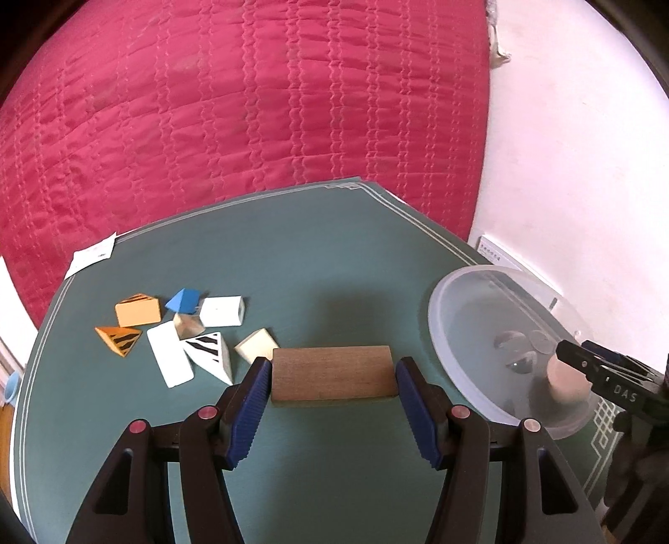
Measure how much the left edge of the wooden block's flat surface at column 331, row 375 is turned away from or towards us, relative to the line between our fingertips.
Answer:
3° towards us
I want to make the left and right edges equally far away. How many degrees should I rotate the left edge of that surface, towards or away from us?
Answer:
Turn it 3° away from us
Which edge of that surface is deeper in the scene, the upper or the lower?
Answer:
The upper edge
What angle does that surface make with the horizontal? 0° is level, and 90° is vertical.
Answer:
13°
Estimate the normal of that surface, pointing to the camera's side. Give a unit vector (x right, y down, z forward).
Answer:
[0.06, -0.65, -0.75]
